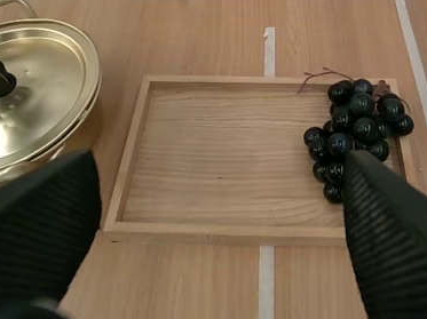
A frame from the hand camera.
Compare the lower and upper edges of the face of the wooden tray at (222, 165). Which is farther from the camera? Upper
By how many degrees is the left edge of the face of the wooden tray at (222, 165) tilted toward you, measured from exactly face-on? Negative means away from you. -7
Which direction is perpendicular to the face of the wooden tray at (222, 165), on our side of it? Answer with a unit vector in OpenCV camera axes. [-0.12, -0.44, -0.89]
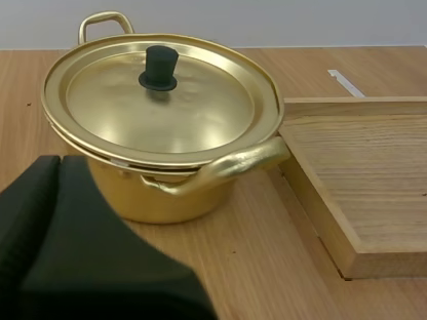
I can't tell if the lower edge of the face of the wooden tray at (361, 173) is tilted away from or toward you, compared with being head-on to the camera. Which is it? Toward
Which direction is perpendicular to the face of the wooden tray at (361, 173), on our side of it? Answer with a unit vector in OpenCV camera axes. [0.17, -0.73, -0.66]
